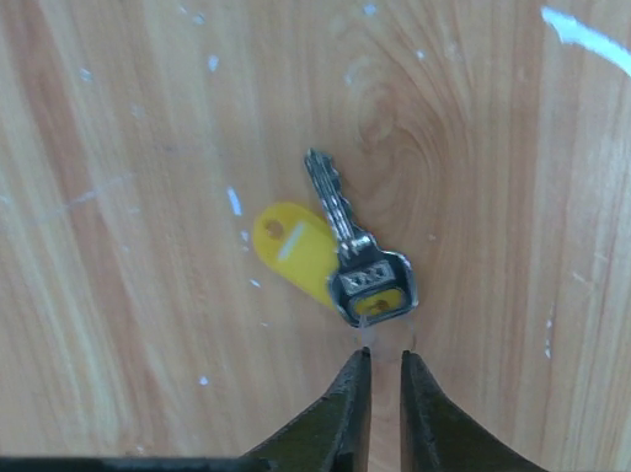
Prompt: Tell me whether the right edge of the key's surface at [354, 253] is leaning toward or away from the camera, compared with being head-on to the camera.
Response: toward

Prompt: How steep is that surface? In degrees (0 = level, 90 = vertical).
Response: 8 deg

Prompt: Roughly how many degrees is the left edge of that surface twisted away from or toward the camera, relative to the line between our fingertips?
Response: 6 deg away

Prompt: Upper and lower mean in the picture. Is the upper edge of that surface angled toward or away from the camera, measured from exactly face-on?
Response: toward

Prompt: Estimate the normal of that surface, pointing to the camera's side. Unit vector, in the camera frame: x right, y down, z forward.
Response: [-0.24, 0.21, -0.95]

